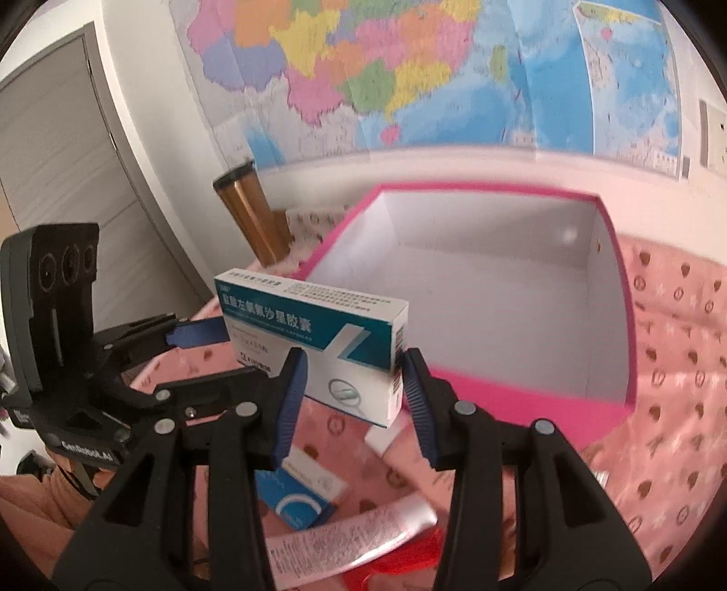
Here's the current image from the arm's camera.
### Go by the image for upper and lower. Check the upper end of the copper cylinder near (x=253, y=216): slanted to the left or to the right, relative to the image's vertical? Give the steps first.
Ends: upper (x=230, y=170); lower (x=278, y=262)
Result: to the left

